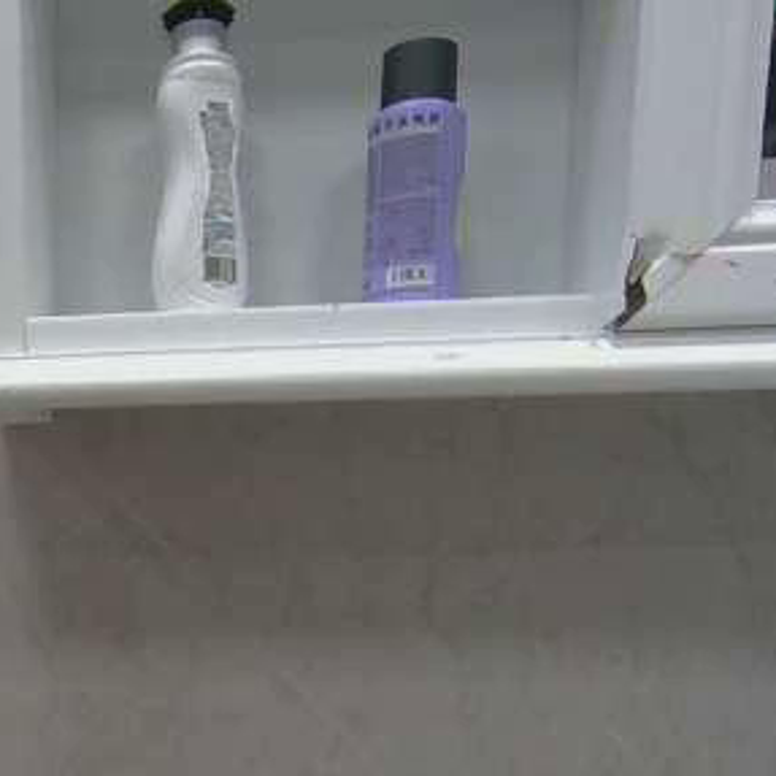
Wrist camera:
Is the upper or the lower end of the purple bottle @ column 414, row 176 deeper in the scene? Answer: The upper end.
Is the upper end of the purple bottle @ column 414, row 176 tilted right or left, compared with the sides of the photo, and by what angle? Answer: 4 deg right.
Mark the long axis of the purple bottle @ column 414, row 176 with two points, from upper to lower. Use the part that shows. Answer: column 424, row 40 and column 405, row 300
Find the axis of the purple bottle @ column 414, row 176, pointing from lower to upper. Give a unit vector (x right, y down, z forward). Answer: (0.04, -0.99, 0.14)
